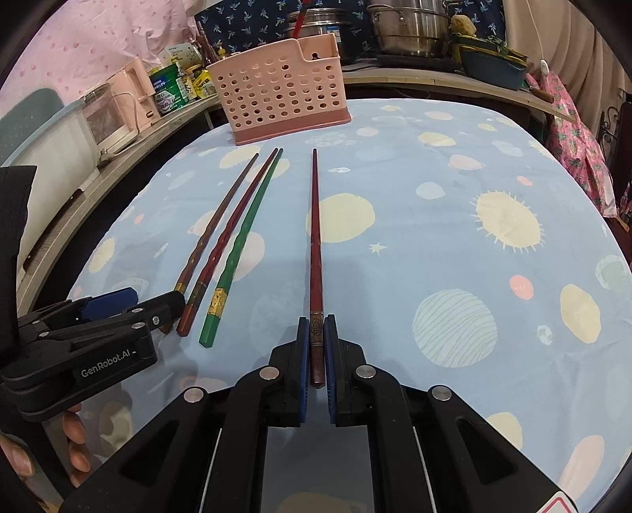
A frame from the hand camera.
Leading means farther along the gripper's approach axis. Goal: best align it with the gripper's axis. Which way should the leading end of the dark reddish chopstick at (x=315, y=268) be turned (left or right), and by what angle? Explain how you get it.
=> Ends: upper (x=314, y=148); lower (x=317, y=387)
Axis, lower to upper (right, down, forward): (-0.01, -0.75, 0.66)
Fingers: (0.01, -0.22, 0.98)
Result: Turn it right by 1 degree.
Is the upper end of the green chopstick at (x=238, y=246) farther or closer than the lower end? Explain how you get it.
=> Ends: upper (x=282, y=148); lower (x=204, y=347)
Axis, lower to upper (right, down, forward): (0.10, -0.76, 0.64)
Result: Farther.
